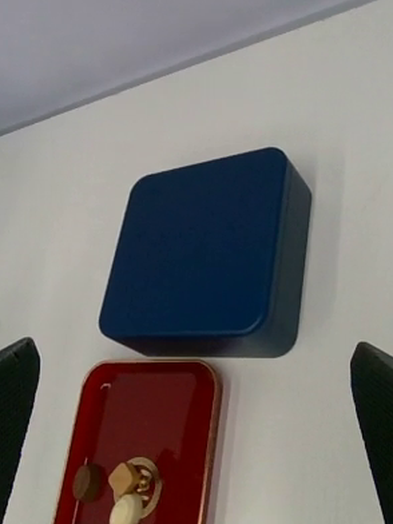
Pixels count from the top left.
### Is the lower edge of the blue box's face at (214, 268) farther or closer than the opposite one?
closer

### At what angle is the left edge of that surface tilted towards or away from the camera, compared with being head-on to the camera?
away from the camera by 34°

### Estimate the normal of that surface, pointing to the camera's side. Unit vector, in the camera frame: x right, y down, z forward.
(-0.53, -0.42, -0.74)

